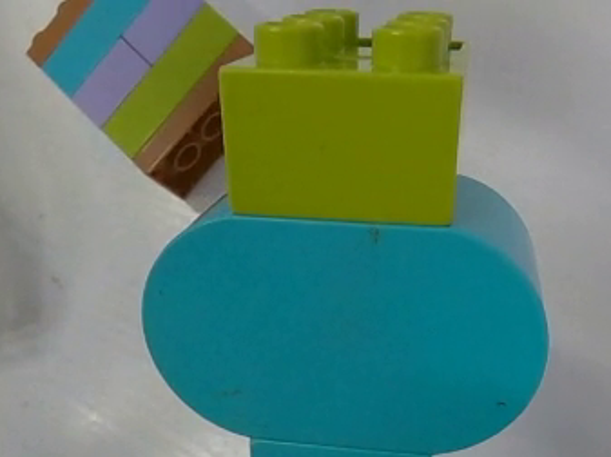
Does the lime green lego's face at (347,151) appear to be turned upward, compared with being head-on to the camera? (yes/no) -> no
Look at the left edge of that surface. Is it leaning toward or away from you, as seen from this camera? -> away
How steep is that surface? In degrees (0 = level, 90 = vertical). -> 32 degrees
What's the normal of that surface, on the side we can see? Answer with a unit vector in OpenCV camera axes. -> [-0.25, 0.29, -0.92]
